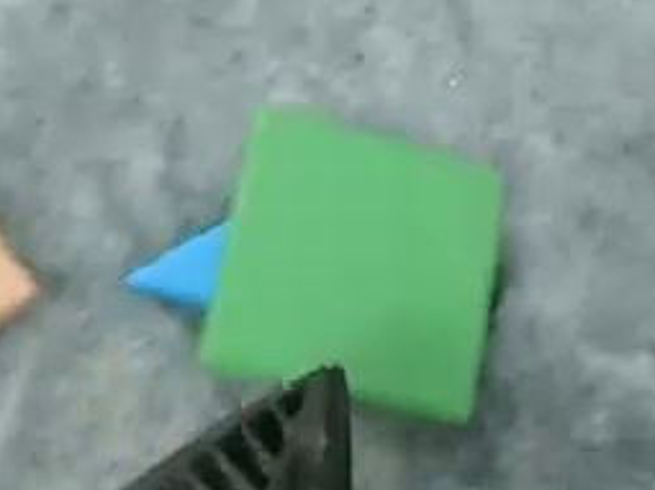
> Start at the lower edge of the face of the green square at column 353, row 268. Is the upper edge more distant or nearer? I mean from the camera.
More distant
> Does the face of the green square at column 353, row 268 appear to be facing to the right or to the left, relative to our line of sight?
To the right
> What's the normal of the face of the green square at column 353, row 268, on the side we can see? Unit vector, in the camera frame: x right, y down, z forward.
x=0.15, y=-0.17, z=-0.97
